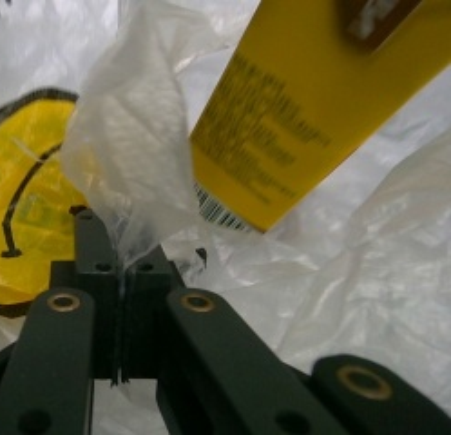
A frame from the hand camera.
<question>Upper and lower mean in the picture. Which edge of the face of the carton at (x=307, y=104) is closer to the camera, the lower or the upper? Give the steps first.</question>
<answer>Normal (right, down, forward): x=-0.54, y=0.54, z=-0.65
Result: the upper edge</answer>
